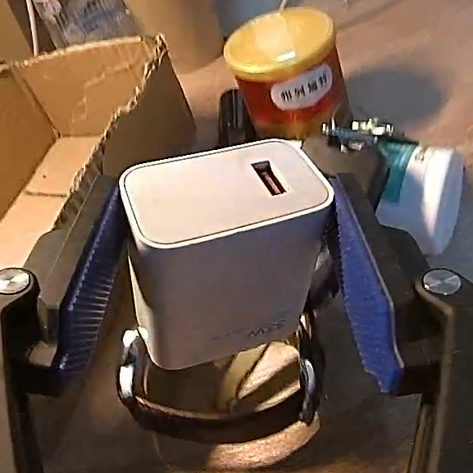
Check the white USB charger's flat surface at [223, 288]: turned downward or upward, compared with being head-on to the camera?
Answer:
Down
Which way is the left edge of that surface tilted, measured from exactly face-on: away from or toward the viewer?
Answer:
Toward
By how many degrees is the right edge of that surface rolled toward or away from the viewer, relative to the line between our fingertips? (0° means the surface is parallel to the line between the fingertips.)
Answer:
16° away
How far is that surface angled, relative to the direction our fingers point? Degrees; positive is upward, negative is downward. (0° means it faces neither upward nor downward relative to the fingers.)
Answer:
-2
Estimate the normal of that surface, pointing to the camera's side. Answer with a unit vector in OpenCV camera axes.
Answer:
(0.31, 0.59, -0.75)
